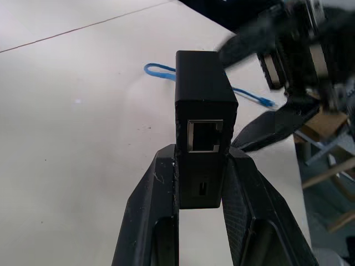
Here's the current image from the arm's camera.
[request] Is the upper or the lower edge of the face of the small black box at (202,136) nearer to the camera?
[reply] Upper
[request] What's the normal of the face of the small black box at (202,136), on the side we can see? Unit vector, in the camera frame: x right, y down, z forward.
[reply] [0.00, 0.47, -0.88]
